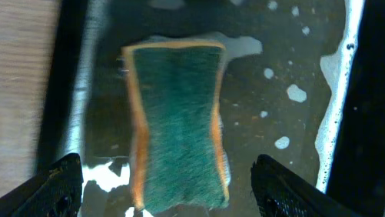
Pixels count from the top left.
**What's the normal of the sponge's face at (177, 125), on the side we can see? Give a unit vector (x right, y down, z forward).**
(0.15, 0.17, -0.97)

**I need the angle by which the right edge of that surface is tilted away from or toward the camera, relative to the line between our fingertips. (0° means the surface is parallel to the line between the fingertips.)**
3 deg away

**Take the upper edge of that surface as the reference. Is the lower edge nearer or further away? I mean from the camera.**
Further away

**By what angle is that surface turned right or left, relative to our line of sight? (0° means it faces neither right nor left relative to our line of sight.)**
6 deg right

